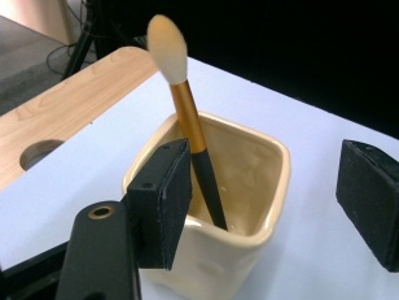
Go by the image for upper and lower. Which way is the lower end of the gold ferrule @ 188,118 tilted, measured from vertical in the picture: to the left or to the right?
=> to the right
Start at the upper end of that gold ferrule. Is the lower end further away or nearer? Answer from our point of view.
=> further away
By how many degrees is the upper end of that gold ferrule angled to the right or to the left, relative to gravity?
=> 22 degrees to the left
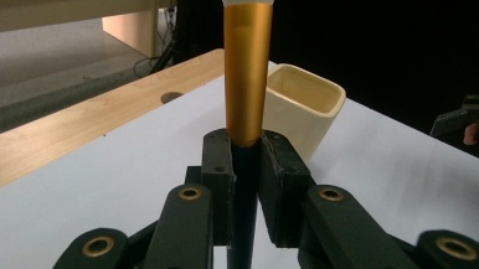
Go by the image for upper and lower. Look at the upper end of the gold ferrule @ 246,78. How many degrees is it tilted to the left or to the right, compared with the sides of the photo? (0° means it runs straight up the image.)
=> 2 degrees to the right
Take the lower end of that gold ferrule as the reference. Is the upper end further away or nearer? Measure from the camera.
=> nearer
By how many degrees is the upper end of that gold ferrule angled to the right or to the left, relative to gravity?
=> 14 degrees to the left
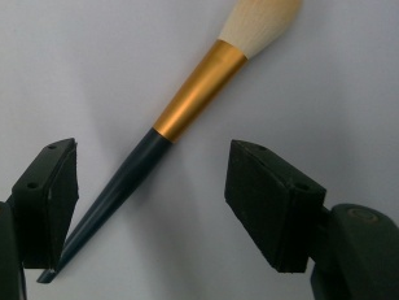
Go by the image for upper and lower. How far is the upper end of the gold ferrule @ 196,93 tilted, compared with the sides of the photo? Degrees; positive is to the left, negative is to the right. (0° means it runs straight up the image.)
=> -40
